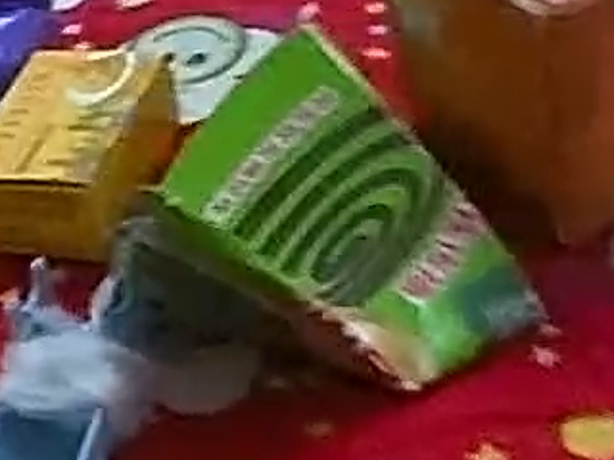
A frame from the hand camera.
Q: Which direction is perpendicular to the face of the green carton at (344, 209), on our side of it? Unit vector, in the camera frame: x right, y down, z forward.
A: x=-0.30, y=-0.43, z=-0.85
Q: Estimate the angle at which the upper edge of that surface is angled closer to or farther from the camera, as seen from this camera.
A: Farther by 27 deg.
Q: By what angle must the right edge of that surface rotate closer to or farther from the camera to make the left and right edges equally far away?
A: Turn it farther from the camera by 18 deg.
